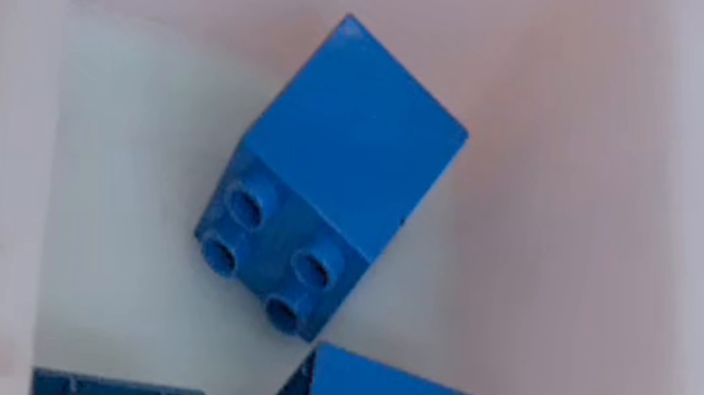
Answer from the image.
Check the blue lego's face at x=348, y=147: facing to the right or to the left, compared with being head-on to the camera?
Right
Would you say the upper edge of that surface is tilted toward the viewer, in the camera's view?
No
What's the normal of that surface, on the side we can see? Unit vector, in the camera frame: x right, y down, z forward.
x=0.40, y=-0.49, z=-0.77
